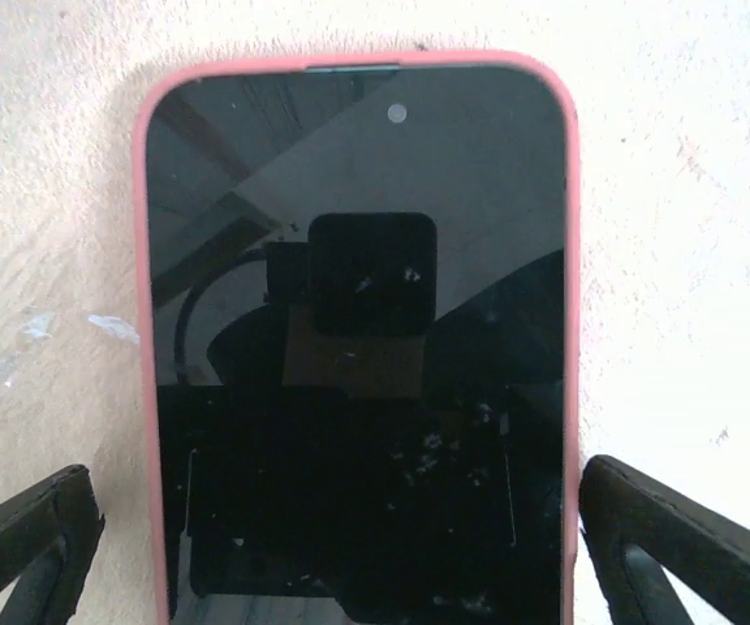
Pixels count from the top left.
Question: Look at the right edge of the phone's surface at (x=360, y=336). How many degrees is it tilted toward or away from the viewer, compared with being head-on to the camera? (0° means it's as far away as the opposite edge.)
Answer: 1 degree away

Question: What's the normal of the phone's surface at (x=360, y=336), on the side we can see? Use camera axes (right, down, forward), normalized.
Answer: [0.05, 0.06, -1.00]

